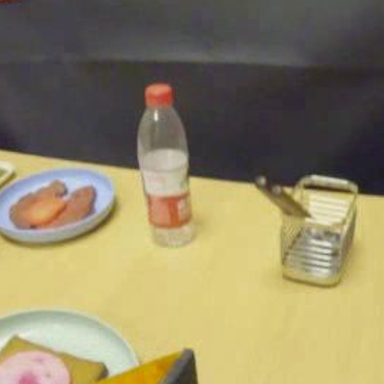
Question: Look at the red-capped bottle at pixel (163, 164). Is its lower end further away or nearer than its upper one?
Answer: Further away.

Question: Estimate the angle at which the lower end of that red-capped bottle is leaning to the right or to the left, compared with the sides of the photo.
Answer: 6° right.

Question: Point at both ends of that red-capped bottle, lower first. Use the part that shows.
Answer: (174, 246) and (157, 82)

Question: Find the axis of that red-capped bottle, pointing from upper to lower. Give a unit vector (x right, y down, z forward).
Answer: x=0.07, y=0.91, z=0.41

